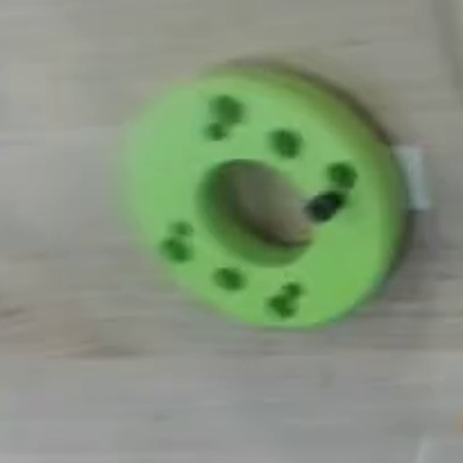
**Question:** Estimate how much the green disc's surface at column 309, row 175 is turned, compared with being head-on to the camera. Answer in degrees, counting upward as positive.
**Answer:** -22

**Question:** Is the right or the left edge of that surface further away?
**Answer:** left

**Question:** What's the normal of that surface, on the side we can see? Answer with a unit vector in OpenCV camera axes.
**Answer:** [-0.45, 0.41, -0.80]

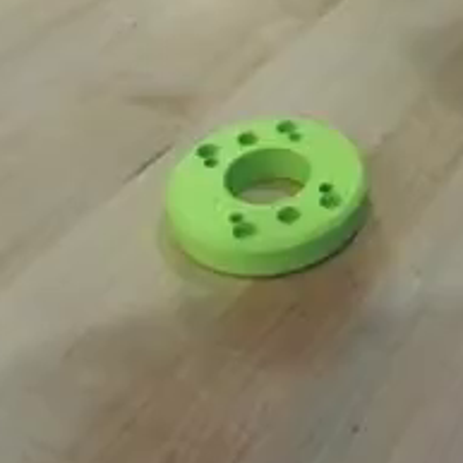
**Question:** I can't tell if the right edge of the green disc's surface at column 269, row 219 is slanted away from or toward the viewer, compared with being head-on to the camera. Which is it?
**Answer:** toward

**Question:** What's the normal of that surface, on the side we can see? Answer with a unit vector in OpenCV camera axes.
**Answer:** [-0.16, -0.69, -0.70]

